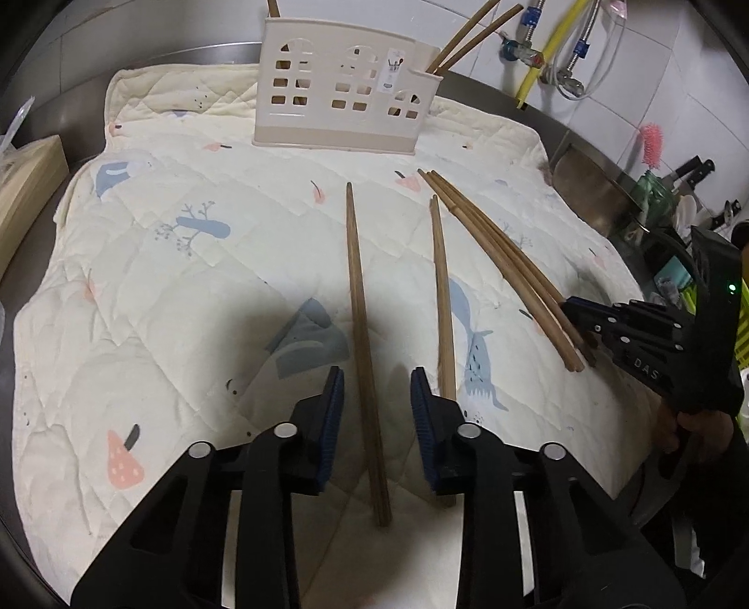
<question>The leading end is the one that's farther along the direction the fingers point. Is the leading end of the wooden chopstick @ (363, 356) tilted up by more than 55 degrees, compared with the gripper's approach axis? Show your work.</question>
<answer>Ends: upper (348, 182); lower (383, 526)
Axis, lower to upper (right, down, forward): x=-0.11, y=-0.80, z=0.59
Fingers: x=0.00, y=-0.27, z=0.96
Result: no</answer>
